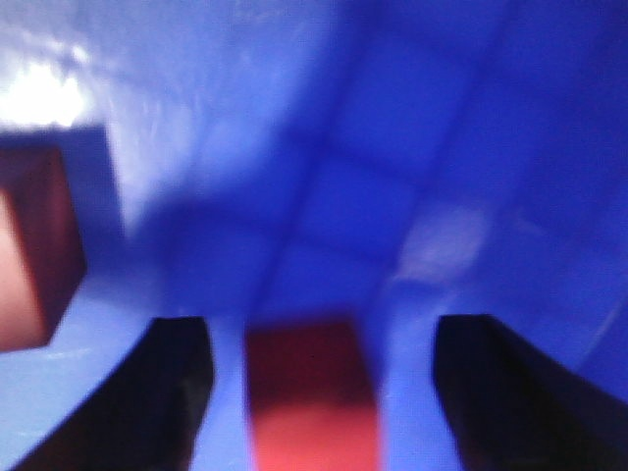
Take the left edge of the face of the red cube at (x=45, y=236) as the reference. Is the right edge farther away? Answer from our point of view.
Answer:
yes
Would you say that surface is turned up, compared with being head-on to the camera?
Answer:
yes
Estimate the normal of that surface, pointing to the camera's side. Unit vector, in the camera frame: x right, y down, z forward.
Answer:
(0.98, -0.12, 0.14)
